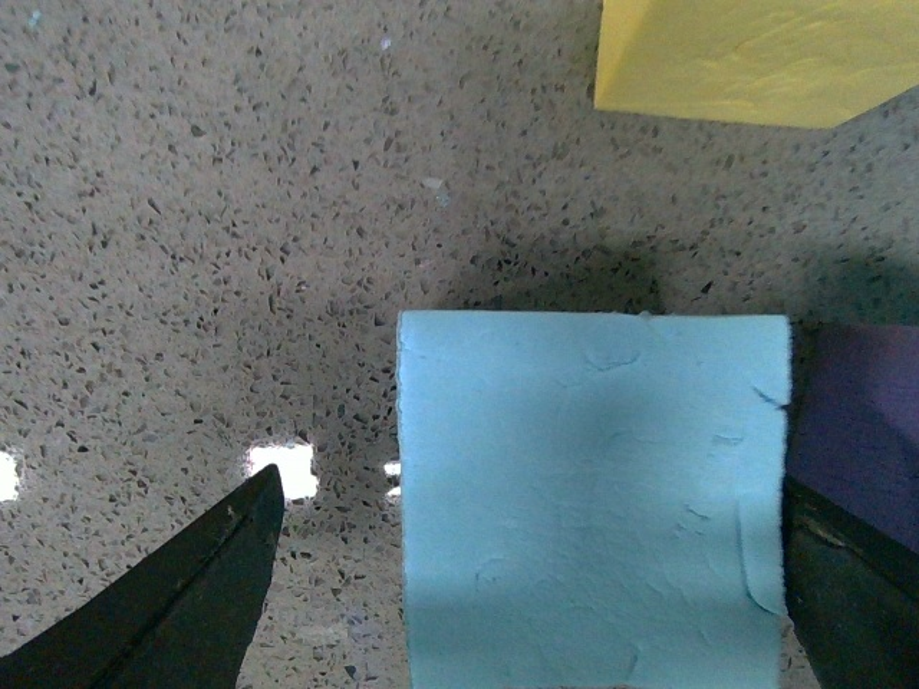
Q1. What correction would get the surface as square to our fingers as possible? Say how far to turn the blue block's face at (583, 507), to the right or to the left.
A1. turn it 2 deg to the right

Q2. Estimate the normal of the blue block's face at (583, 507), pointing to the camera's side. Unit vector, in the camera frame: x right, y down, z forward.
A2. x=-0.02, y=0.05, z=-1.00

